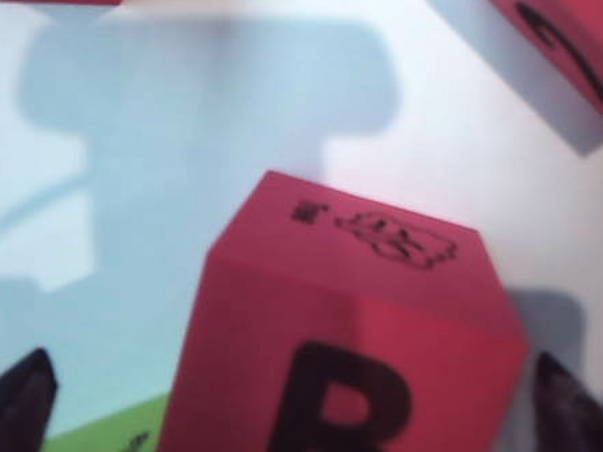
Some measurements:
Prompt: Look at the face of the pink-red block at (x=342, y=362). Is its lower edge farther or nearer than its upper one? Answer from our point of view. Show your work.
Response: Normal (right, down, forward): [-0.12, 0.34, -0.93]
Result: farther

